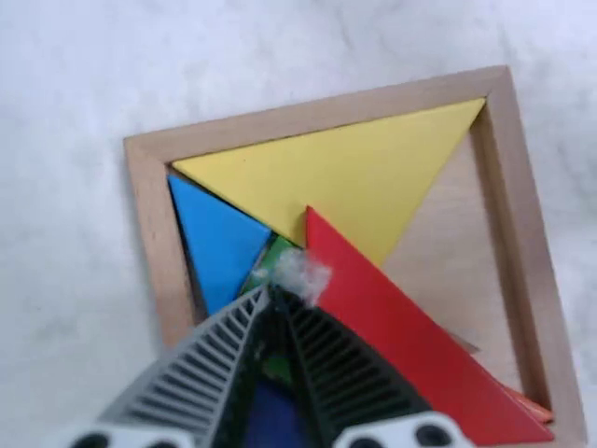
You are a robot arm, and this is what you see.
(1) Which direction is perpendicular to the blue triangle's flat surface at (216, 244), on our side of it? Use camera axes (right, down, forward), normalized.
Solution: x=0.04, y=-0.02, z=-1.00
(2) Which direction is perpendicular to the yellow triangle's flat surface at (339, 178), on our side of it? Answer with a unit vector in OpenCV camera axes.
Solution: x=0.05, y=-0.01, z=-1.00
